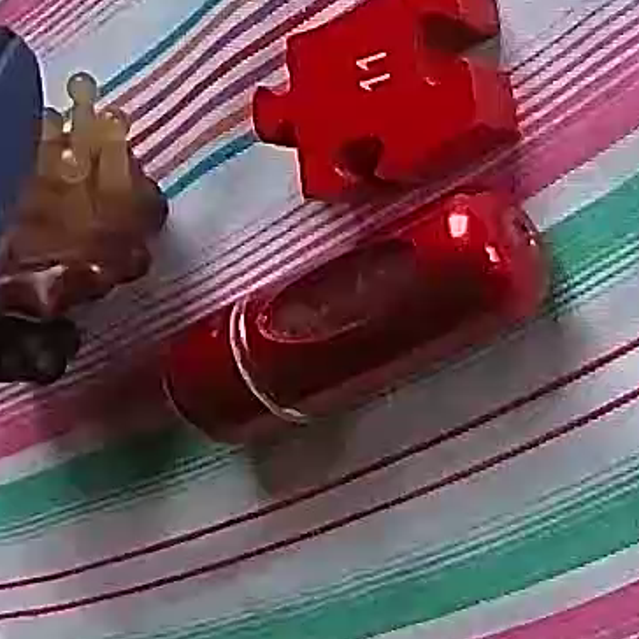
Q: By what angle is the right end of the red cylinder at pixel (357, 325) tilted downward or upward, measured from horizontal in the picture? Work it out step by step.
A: Ends: right (535, 233); left (173, 406)
Result: 26° upward
